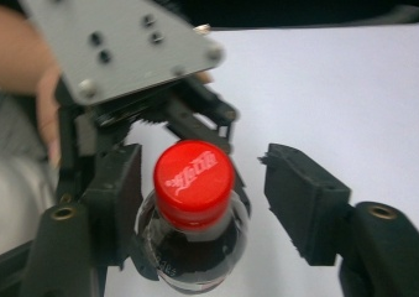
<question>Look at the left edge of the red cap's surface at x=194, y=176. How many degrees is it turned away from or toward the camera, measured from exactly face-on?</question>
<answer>1 degree toward.</answer>
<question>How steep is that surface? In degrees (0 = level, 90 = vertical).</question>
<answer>3 degrees.</answer>
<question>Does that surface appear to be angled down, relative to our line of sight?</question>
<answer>No.</answer>
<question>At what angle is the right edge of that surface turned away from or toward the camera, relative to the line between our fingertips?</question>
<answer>2 degrees toward.</answer>
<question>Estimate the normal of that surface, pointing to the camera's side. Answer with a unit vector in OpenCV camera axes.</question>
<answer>[0.06, -0.55, -0.83]</answer>
